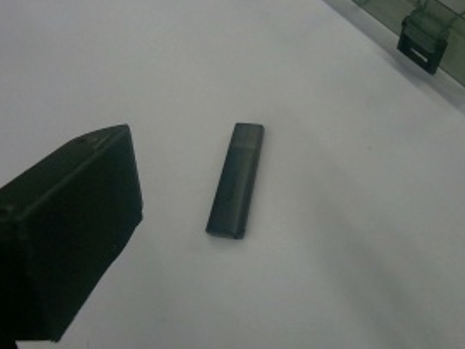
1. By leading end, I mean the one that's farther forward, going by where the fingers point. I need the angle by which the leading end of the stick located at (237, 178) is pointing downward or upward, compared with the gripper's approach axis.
up by 43 deg
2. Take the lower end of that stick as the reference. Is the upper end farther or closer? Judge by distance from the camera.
farther
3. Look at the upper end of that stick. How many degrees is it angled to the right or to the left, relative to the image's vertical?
right by 13 deg
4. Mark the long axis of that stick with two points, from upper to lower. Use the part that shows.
(250, 122) and (224, 237)
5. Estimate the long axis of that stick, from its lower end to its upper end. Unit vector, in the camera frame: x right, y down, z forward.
(0.21, -0.90, 0.37)
